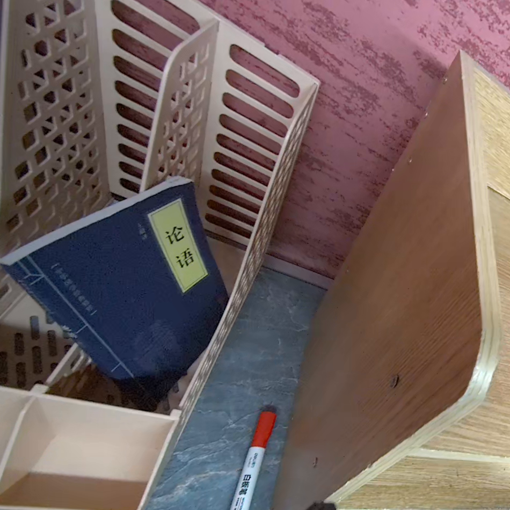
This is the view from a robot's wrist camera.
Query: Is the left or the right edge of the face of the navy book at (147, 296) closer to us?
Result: Left.
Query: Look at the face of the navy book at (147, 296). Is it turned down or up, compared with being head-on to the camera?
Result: Down.
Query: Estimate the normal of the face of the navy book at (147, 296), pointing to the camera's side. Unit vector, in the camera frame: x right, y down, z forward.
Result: [0.79, 0.28, -0.55]
